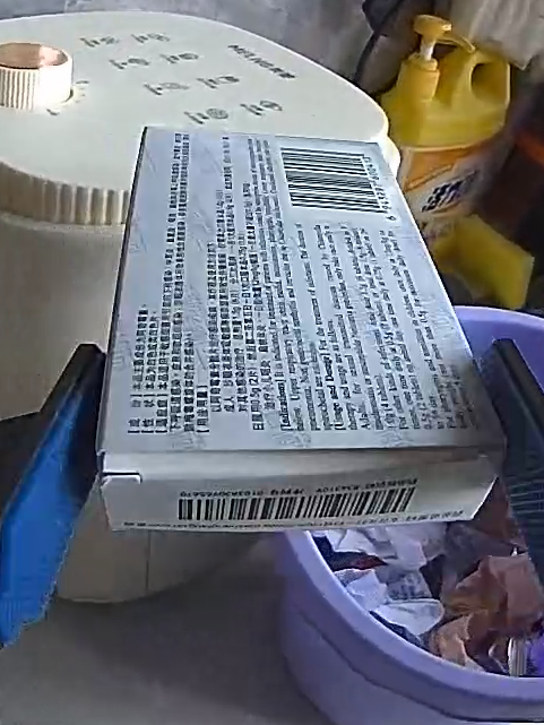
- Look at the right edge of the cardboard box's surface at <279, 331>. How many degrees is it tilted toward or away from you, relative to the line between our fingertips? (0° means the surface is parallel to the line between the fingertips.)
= Away by 4°
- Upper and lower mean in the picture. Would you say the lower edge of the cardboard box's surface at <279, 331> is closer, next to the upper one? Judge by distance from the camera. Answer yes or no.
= Yes
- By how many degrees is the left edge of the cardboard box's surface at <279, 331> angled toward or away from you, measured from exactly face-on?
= Toward by 5°
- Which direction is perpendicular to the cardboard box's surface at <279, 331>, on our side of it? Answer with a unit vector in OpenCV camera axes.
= x=0.06, y=-0.69, z=-0.72
